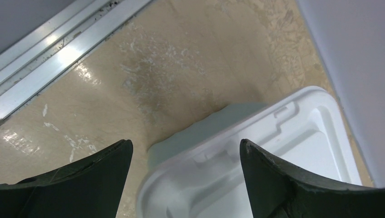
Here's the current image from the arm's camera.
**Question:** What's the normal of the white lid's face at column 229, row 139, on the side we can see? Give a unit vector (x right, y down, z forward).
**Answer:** (0.36, 0.04, -0.93)

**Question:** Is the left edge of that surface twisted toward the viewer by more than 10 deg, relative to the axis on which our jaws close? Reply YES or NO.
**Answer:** YES

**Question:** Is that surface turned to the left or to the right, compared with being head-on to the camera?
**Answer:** to the right

